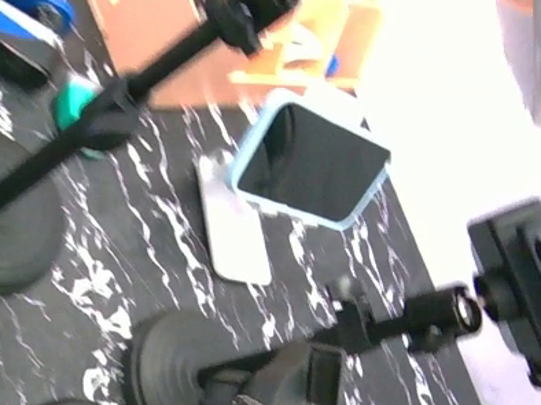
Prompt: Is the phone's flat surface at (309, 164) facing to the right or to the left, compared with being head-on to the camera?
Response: right

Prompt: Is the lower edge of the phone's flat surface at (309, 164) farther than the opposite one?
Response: yes

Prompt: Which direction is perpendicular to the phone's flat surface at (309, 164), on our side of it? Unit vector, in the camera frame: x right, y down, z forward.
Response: x=0.62, y=0.45, z=-0.64

